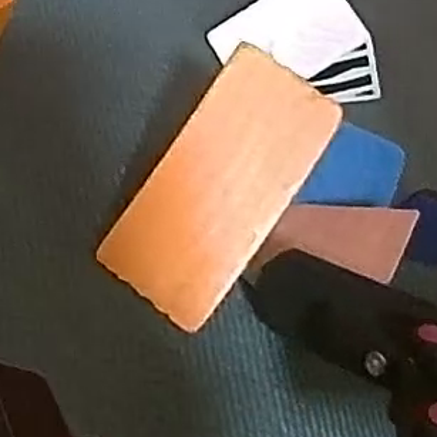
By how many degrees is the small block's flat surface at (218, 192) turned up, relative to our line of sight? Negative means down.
1
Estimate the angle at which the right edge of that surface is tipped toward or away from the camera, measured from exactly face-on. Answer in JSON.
{"direction": "away", "degrees": 5}
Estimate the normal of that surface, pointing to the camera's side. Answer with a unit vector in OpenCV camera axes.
(0.09, 0.01, -1.00)
